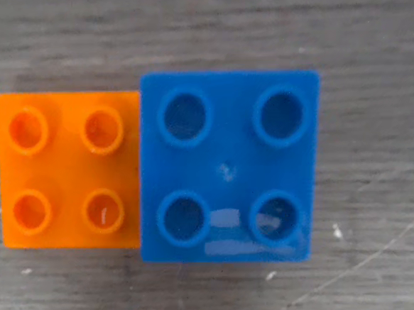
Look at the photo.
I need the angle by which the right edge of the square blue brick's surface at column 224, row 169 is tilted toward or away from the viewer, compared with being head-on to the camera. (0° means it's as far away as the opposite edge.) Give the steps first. Normal (right, down, forward): [0.10, -0.02, -0.99]
Result: Away by 8°
